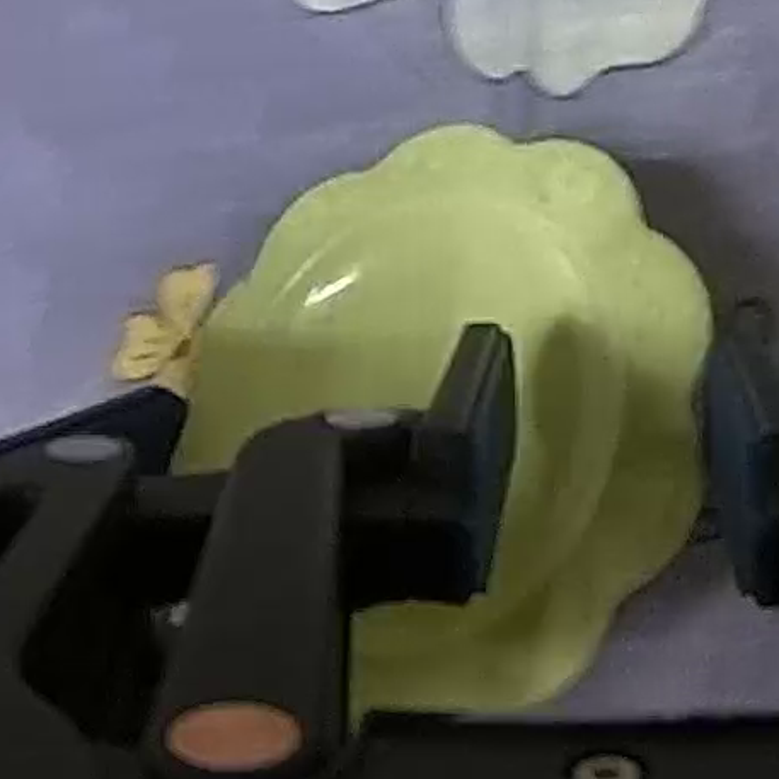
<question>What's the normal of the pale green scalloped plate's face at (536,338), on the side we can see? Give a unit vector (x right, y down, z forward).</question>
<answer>[-0.53, -0.32, -0.79]</answer>
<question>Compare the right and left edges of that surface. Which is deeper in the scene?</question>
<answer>left</answer>
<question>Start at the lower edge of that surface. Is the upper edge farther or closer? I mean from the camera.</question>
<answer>farther</answer>
